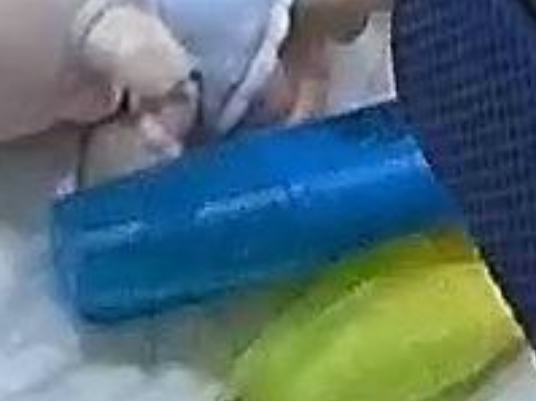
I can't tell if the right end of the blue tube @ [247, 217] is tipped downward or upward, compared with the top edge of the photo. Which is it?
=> up
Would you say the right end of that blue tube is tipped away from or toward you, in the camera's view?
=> away
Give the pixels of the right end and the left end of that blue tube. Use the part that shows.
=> [443, 150] and [48, 276]
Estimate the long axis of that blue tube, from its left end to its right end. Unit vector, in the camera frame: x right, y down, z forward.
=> x=0.94, y=-0.28, z=0.22
